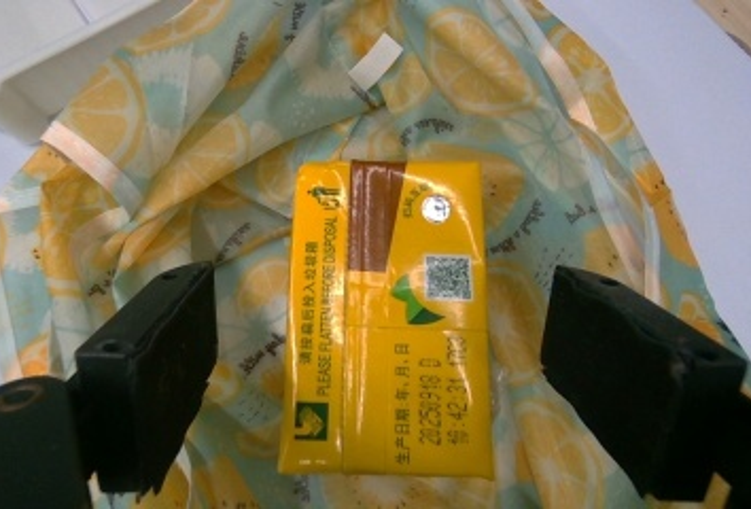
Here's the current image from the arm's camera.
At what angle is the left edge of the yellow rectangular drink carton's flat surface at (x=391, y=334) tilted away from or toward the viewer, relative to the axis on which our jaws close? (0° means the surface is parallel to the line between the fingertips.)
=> 1° away from the viewer
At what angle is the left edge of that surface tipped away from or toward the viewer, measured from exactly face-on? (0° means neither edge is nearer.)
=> 6° toward the viewer
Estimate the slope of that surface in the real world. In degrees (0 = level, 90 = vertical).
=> 3°
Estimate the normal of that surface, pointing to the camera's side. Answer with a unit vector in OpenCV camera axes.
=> [0.08, -0.26, -0.96]
